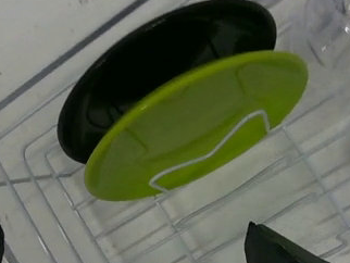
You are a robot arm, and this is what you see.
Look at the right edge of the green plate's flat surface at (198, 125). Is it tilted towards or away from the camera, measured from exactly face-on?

Away

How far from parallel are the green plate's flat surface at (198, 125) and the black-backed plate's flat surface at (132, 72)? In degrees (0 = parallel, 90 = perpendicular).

2°

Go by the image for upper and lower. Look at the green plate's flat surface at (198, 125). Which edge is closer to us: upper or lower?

Upper

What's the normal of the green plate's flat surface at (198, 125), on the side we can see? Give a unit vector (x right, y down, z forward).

[0.42, 0.75, -0.50]

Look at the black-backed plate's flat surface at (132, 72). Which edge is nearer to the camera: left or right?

Left

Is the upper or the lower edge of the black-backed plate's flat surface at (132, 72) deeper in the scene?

Lower

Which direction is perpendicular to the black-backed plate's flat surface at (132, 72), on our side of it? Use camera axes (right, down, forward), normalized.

[0.40, 0.74, -0.54]

